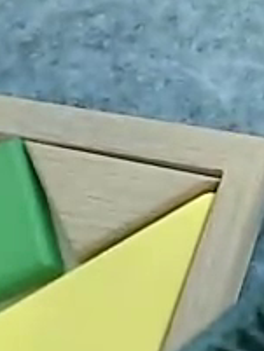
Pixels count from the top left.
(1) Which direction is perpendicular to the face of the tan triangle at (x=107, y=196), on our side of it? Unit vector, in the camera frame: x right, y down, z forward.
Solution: x=-0.36, y=-0.40, z=-0.84
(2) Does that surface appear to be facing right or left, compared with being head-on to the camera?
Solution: left
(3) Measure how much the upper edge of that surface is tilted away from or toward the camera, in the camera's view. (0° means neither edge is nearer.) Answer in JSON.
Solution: {"direction": "away", "degrees": 25}
